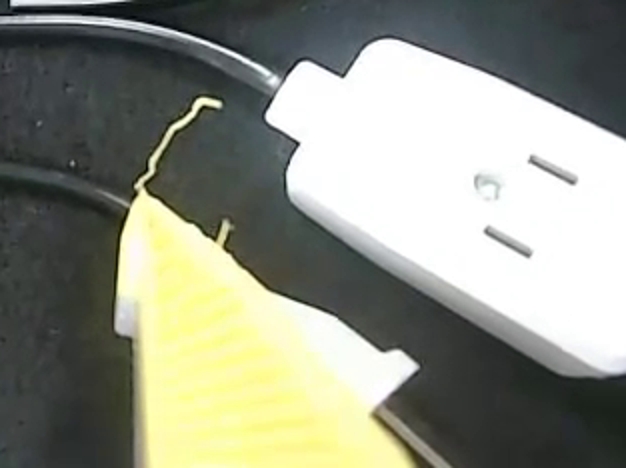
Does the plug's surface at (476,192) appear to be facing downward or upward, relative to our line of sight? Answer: up
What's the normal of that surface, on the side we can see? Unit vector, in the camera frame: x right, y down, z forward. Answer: [0.06, -0.18, -0.98]
